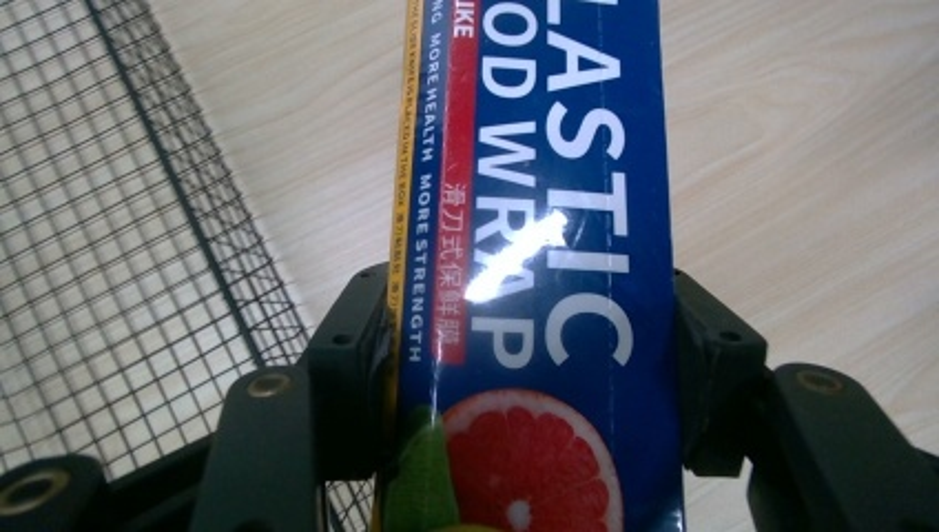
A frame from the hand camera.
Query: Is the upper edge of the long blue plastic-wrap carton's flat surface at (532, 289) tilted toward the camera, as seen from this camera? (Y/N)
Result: N
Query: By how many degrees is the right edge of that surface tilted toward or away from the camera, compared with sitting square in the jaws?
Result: away from the camera by 3 degrees
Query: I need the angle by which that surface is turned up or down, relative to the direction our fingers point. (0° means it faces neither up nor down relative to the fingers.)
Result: up by 33 degrees
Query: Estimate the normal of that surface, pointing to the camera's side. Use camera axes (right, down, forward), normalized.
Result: [0.05, -0.26, -0.97]
